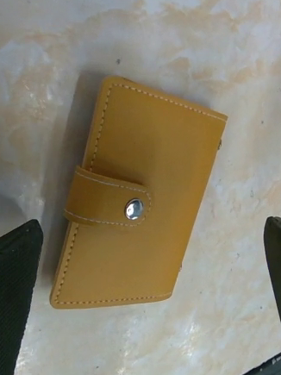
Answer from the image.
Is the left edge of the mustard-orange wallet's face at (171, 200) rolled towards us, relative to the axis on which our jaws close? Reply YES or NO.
YES
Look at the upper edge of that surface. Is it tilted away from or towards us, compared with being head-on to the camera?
towards
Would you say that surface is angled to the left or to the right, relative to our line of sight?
right
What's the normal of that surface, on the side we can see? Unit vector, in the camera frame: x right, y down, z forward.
x=0.58, y=0.31, z=-0.76
